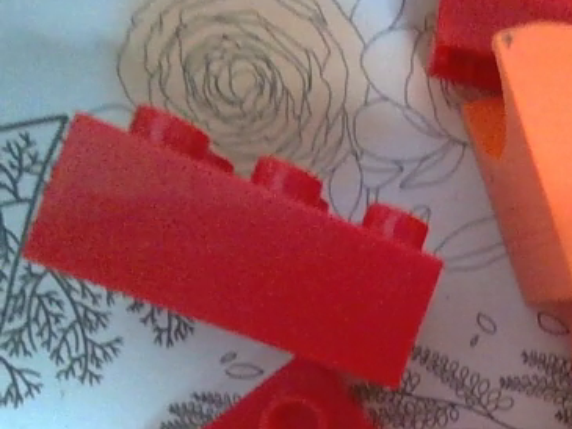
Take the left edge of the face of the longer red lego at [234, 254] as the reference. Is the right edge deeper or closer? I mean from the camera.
closer

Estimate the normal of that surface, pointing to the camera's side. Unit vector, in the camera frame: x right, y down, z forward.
(-0.13, -0.16, -0.98)

